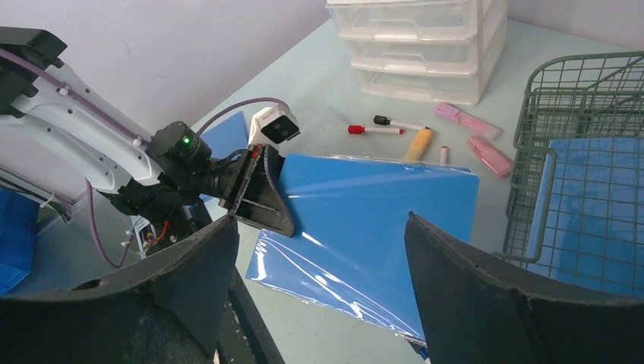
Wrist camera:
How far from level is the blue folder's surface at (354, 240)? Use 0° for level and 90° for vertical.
13 deg.

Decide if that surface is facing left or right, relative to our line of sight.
Left.

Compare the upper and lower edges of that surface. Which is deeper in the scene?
Upper.

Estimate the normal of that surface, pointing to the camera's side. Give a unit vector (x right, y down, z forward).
(-0.41, -0.33, -0.85)

